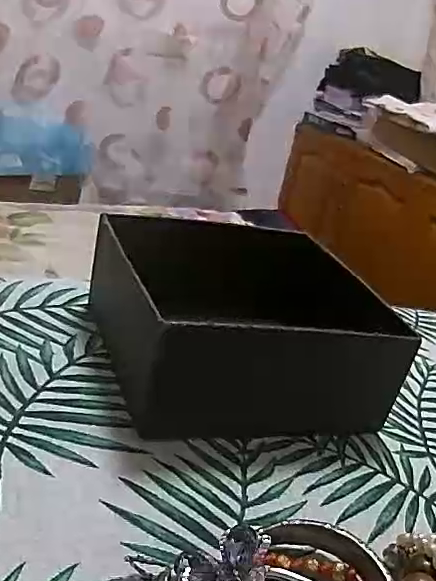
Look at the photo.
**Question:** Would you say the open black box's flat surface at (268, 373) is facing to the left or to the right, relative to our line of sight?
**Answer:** Right.

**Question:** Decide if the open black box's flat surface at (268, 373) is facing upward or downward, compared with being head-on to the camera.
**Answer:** Down.

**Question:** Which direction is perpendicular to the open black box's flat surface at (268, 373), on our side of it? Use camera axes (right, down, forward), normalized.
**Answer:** x=0.32, y=0.46, z=-0.83

